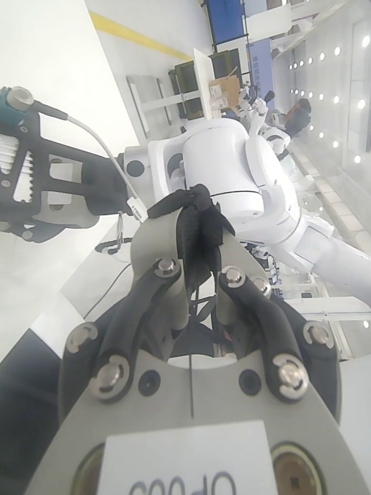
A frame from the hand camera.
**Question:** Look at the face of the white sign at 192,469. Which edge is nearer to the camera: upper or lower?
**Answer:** The lower edge

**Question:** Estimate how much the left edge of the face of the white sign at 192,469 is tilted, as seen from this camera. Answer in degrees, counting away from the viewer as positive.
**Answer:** 4

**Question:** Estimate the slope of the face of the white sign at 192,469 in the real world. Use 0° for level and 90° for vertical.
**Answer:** 79 degrees

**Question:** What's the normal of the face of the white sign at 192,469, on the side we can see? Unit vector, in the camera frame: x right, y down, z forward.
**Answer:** [-0.08, -0.79, -0.61]

